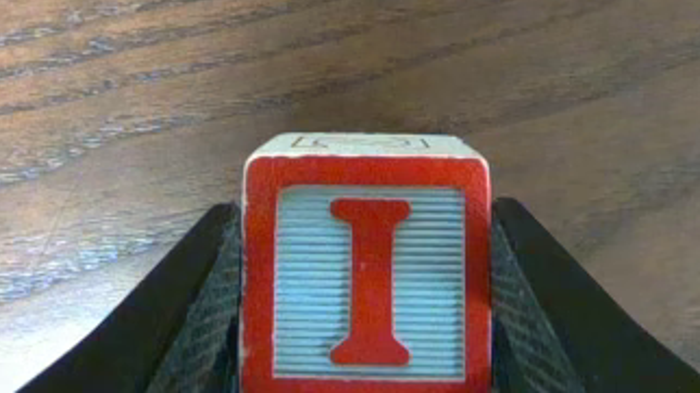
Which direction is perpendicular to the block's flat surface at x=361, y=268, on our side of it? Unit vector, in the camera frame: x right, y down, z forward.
x=-0.01, y=0.19, z=-0.98
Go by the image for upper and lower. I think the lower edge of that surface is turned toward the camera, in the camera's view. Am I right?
no
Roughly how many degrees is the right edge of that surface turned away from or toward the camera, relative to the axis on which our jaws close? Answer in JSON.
{"direction": "none", "degrees": 0}
